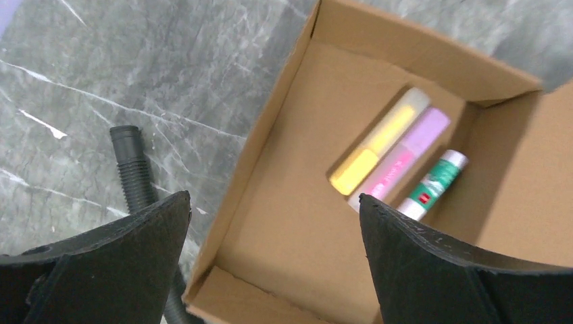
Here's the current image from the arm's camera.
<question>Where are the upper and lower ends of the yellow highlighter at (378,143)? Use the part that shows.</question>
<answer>(423,92) and (336,189)</answer>
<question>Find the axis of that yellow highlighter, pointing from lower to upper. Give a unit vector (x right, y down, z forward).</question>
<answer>(0.67, -0.74, 0.04)</answer>
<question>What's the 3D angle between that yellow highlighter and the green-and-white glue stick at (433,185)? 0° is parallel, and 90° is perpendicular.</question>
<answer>3°</answer>
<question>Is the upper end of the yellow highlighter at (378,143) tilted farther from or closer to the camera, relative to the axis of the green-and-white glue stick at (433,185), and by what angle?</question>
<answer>2° farther</answer>
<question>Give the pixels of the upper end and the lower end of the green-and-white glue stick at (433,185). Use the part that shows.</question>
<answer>(460,152) and (407,217)</answer>
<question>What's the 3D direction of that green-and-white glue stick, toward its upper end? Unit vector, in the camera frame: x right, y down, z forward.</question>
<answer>(0.64, -0.77, 0.02)</answer>
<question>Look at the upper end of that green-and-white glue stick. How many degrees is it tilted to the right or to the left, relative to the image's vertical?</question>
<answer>39° right</answer>
